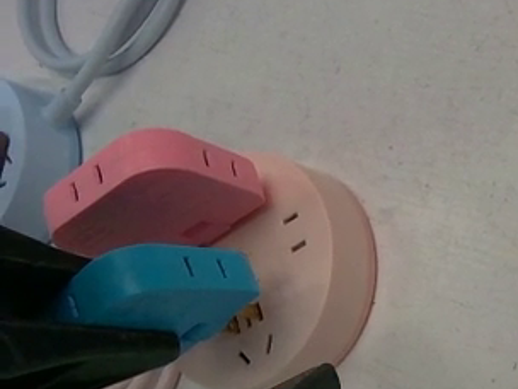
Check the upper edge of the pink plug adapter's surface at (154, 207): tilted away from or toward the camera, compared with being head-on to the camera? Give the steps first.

Normal (right, down, forward): [0.23, 0.82, -0.52]
Result: toward

